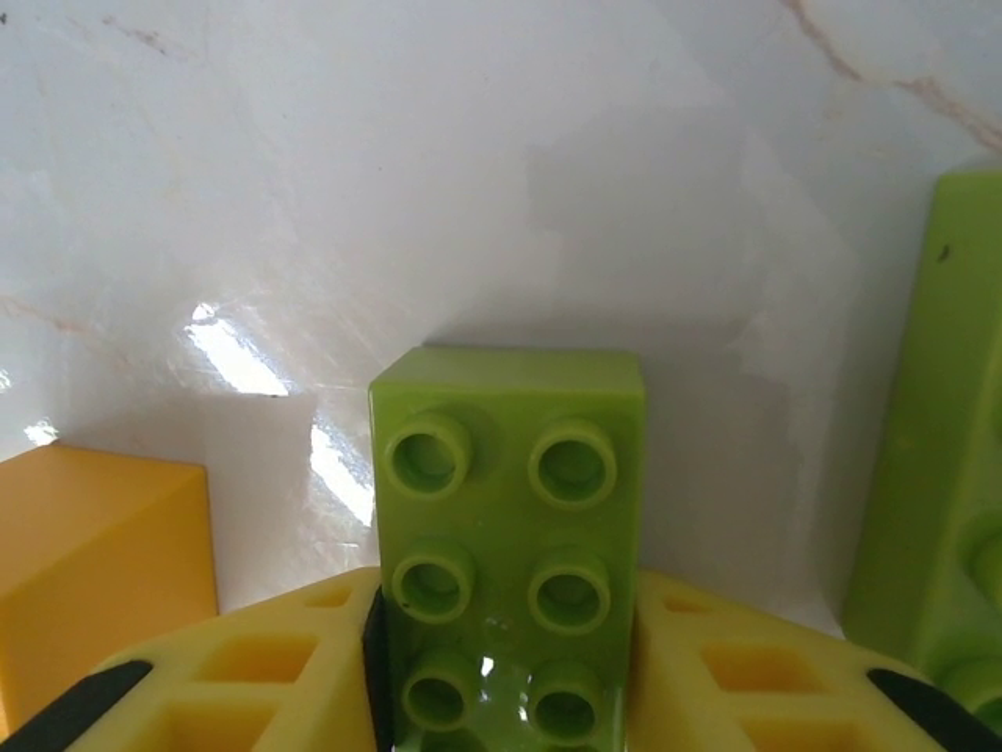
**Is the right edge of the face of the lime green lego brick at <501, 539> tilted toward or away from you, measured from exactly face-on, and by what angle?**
Toward me by 8 deg

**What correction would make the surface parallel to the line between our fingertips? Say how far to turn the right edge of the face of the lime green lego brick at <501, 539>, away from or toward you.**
Turn it away from me by 7 deg

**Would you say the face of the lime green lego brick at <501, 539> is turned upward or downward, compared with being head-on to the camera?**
Downward

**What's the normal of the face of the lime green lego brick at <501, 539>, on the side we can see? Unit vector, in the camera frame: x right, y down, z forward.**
x=-0.12, y=0.25, z=-0.96

